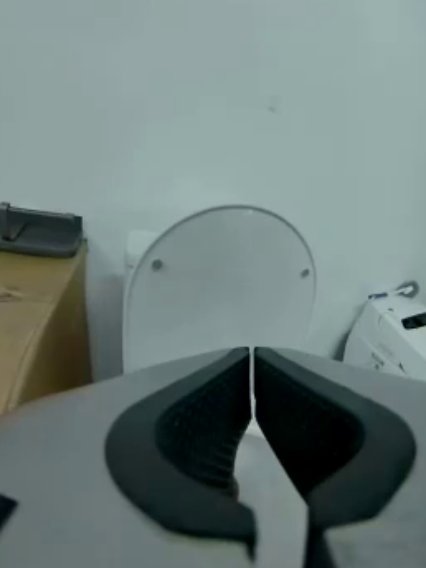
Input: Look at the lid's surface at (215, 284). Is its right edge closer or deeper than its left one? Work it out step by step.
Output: Normal (right, down, forward): [0.28, 0.37, -0.89]
Result: Deeper.
